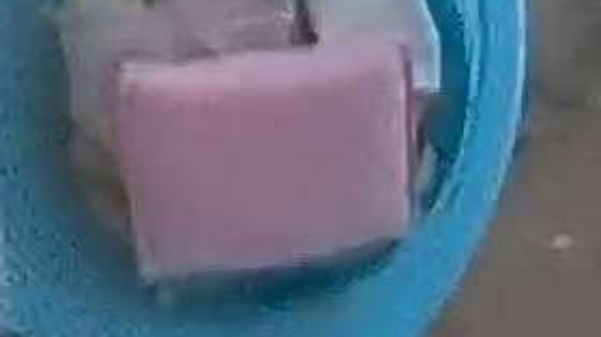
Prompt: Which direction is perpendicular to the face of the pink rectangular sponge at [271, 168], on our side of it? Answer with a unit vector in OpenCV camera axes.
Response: x=0.21, y=0.57, z=-0.80

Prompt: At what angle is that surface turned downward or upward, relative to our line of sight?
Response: down by 35°

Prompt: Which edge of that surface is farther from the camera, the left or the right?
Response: right

